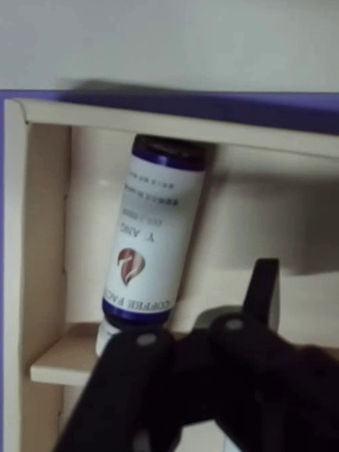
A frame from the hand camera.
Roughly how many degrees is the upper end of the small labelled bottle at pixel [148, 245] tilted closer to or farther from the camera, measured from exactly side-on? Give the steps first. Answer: Ends: upper [173, 138]; lower [122, 357]
Axis, lower to upper (right, down, forward): x=0.21, y=-0.93, z=-0.29
Result: 20 deg closer
